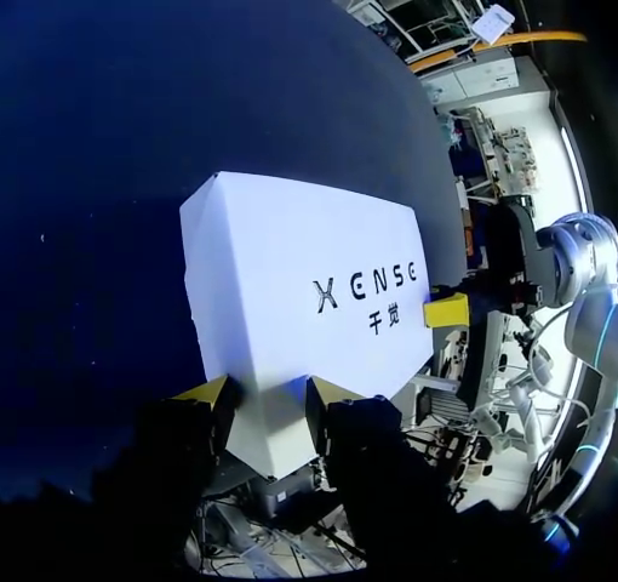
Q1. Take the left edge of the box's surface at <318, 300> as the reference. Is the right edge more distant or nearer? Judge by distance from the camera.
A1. More distant

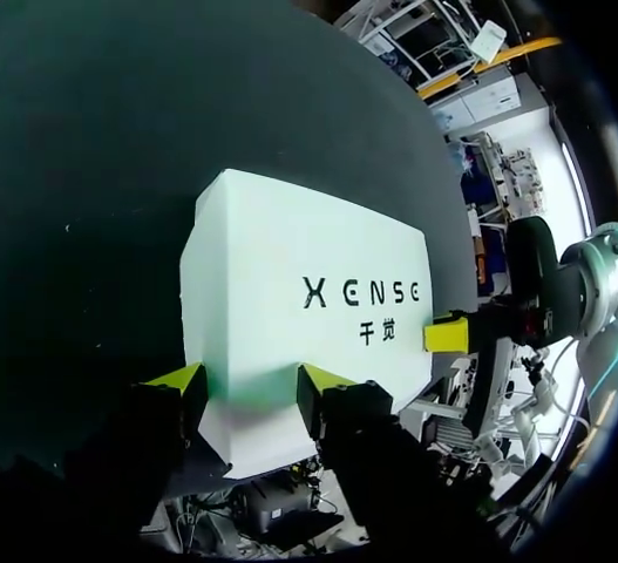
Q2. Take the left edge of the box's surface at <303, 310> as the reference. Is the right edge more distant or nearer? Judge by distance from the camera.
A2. More distant

